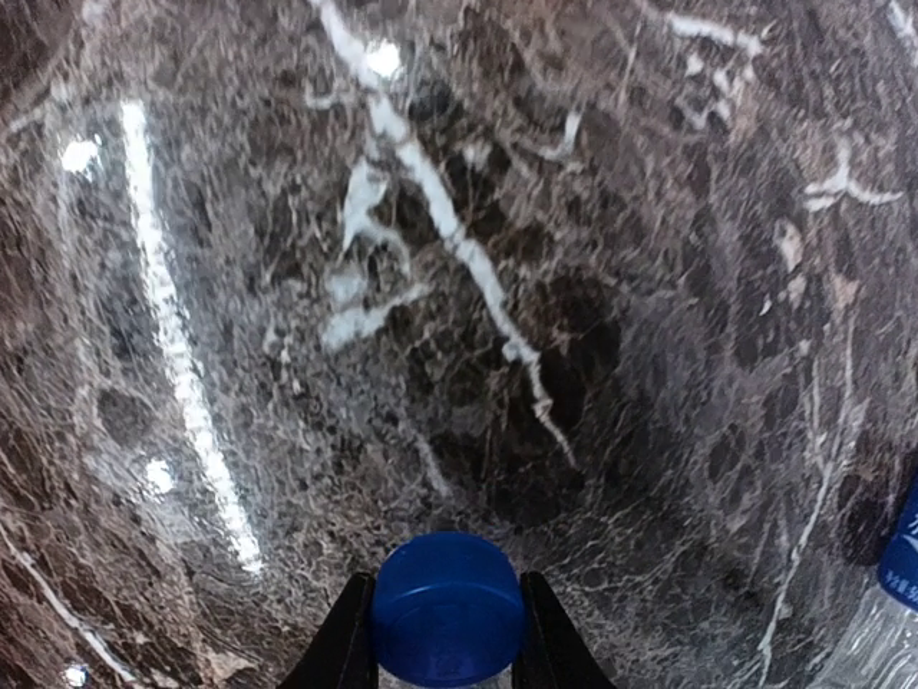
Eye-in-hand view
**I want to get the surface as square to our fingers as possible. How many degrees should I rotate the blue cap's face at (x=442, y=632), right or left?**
turn it left by 1 deg

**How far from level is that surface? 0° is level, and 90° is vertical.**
10 deg

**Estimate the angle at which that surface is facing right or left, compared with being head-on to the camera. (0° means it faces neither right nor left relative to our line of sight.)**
right by 1 deg

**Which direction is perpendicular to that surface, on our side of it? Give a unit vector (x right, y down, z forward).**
x=0.04, y=0.04, z=-1.00

